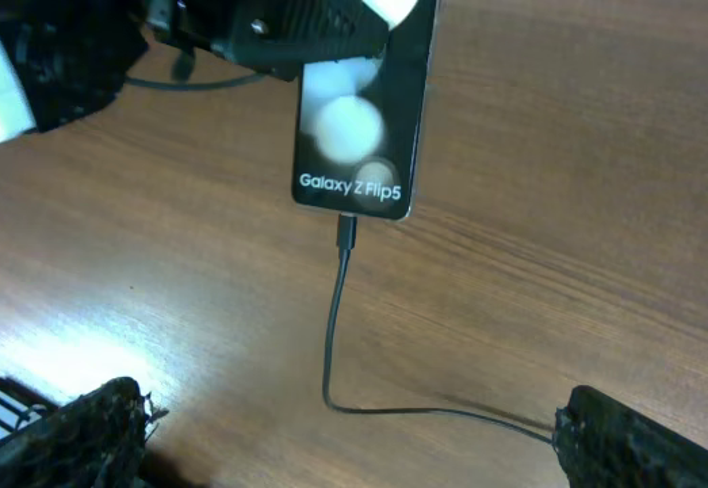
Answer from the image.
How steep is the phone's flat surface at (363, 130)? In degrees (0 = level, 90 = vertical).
24 degrees.

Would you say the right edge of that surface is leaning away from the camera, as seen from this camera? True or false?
False.

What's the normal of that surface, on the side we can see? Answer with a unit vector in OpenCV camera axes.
[-0.41, 0.16, -0.90]

